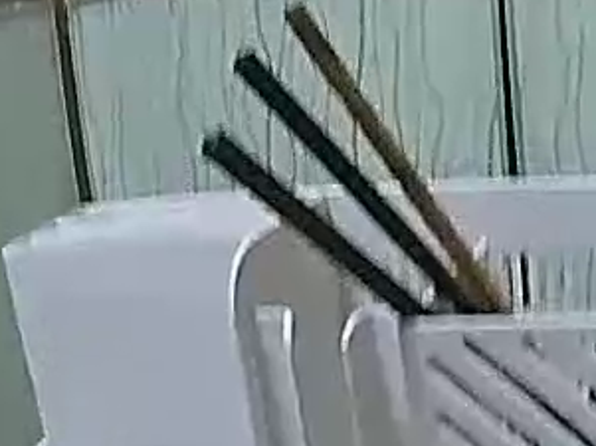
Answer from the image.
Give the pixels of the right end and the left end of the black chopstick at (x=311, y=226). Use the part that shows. (x=417, y=317) and (x=204, y=136)
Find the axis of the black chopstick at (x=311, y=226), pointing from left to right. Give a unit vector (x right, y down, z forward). x=0.68, y=0.58, z=0.44
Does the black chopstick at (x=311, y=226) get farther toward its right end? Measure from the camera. Yes
